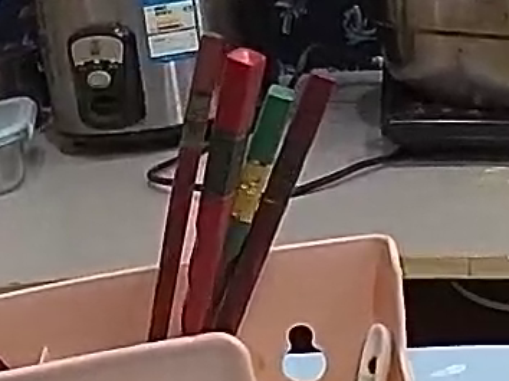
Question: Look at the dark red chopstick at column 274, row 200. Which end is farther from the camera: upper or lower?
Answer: The lower end

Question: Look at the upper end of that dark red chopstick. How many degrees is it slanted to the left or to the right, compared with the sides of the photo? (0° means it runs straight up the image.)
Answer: 22 deg to the right

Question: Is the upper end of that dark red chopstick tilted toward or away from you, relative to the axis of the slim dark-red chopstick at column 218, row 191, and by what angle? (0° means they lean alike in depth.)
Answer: 15 deg away from me

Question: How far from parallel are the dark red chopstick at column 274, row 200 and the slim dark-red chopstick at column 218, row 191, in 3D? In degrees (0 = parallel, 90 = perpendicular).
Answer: 17 deg

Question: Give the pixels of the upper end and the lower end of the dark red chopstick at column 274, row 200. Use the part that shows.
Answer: column 327, row 73 and column 223, row 330

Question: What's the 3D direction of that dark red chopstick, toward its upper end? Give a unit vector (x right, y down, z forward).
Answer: x=0.32, y=-0.87, z=-0.38

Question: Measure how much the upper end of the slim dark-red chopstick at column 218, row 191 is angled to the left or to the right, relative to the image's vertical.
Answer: 11 deg to the right

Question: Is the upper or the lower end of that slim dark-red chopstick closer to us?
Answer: The upper end

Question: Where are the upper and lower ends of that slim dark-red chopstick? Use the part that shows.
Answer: column 247, row 49 and column 192, row 334

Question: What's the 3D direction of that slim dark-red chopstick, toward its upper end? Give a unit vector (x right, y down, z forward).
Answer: x=0.17, y=-0.77, z=-0.61

